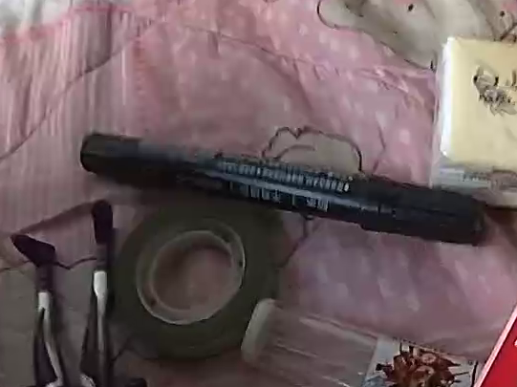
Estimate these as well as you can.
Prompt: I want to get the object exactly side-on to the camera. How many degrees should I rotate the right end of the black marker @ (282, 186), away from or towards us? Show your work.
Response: Ends: right (485, 224); left (80, 152)
Axis, left to right (right, down, forward): x=0.91, y=0.17, z=-0.37
Result: Turn it 22 deg away from us.

